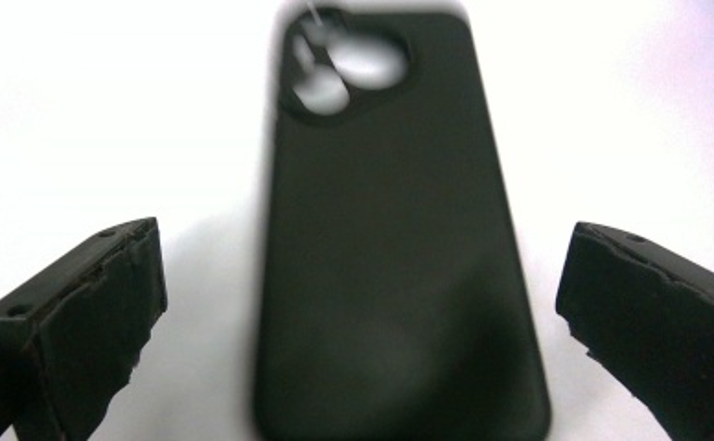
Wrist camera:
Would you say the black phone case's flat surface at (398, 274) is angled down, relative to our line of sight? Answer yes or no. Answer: No.
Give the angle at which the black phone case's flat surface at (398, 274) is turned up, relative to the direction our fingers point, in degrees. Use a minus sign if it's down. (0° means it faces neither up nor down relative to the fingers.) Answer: 44
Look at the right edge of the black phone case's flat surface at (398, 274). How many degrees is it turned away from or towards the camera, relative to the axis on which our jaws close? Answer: 2 deg towards the camera.
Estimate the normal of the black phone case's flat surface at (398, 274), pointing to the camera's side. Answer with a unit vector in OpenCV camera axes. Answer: x=0.04, y=-0.44, z=-0.90
